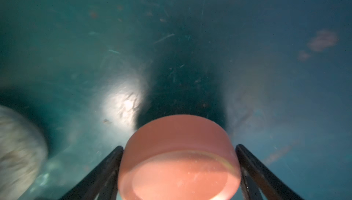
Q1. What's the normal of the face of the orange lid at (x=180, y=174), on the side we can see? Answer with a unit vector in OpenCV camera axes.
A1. x=0.04, y=0.50, z=-0.87

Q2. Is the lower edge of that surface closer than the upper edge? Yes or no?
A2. no

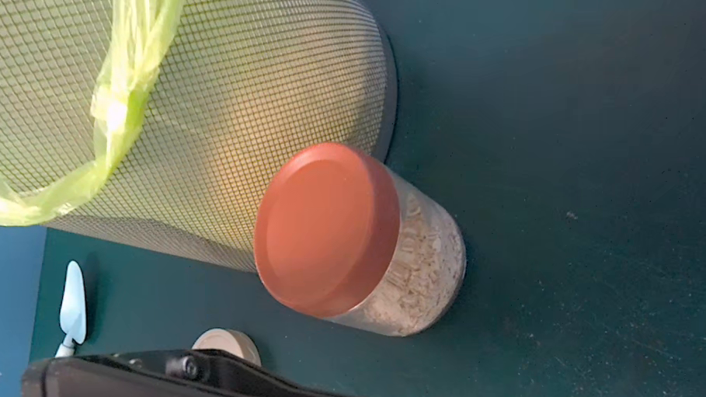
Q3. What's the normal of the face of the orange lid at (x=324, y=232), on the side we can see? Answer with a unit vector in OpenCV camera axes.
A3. x=-0.57, y=-0.31, z=-0.76

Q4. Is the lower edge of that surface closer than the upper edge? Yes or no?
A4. yes

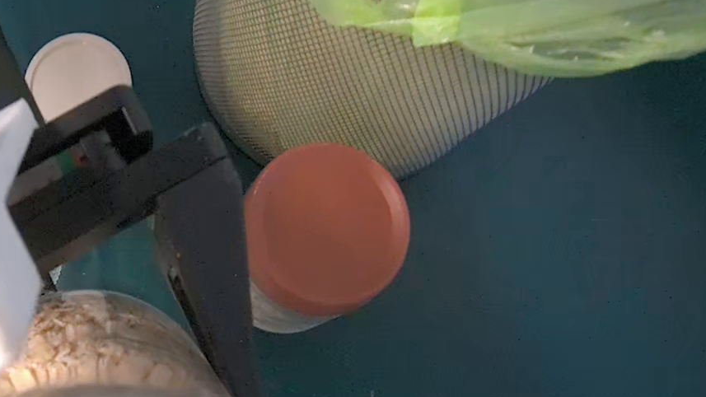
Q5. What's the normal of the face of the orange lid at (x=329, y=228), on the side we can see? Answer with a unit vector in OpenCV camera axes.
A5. x=0.33, y=-0.32, z=-0.89

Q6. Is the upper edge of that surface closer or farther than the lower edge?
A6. farther

